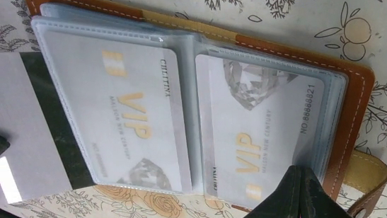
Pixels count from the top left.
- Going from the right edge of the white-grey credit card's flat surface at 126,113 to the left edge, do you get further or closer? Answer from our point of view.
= further
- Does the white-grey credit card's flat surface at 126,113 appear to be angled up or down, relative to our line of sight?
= down
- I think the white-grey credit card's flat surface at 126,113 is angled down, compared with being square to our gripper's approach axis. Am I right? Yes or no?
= no
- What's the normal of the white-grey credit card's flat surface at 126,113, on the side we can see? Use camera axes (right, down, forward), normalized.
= (-0.34, 0.51, -0.79)
